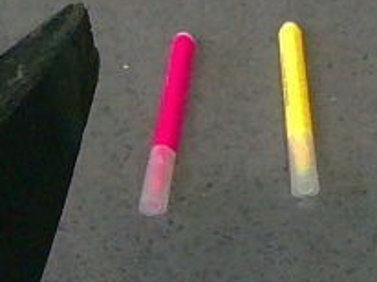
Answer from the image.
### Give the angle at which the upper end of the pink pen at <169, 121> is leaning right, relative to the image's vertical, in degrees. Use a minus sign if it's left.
11

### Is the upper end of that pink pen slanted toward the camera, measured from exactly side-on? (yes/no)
No.

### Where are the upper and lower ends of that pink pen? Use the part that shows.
<185, 33> and <151, 215>

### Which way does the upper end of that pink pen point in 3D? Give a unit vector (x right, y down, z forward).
x=0.11, y=-0.79, z=0.61

